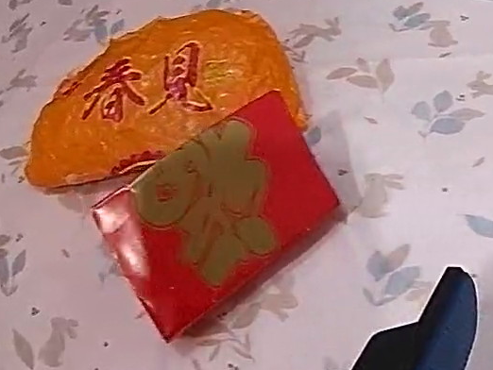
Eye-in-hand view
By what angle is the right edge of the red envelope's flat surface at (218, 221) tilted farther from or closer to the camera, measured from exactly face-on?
7° farther.

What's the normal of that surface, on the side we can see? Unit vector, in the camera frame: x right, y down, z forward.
x=0.17, y=-0.09, z=-0.98

